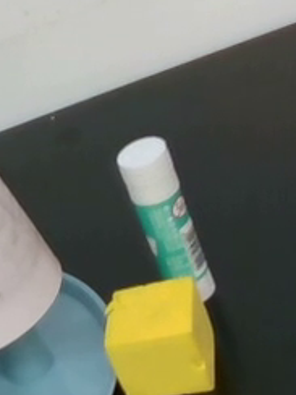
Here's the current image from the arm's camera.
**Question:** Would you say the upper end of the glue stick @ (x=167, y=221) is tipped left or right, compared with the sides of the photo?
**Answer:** left

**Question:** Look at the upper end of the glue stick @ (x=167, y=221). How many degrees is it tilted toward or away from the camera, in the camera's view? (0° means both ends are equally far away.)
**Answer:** 32° toward

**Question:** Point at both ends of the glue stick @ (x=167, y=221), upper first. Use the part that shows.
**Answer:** (x=134, y=141) and (x=201, y=301)

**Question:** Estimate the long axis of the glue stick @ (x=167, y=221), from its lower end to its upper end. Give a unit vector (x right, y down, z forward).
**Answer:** x=-0.34, y=-0.80, z=-0.50

